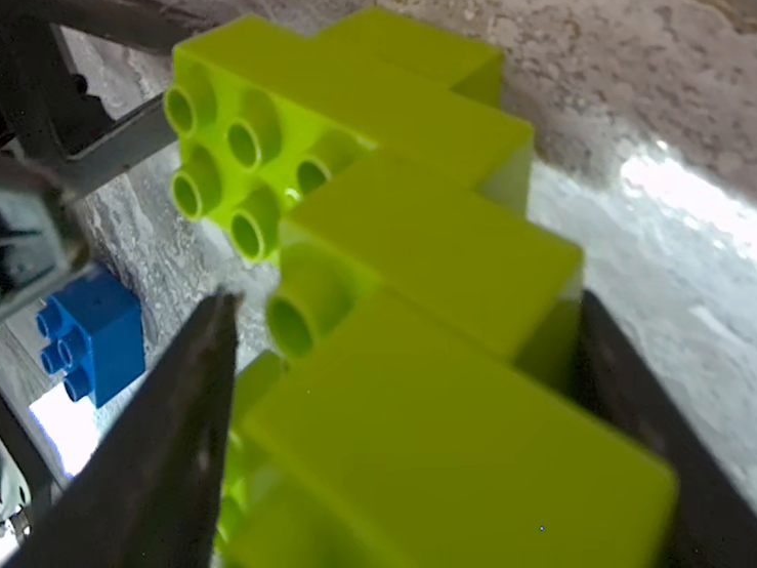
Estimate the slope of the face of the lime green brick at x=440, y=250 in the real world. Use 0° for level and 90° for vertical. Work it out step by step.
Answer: Normal (right, down, forward): x=-0.05, y=-0.62, z=-0.79
Up: x=-0.62, y=0.51, z=-0.59
Result: 80°
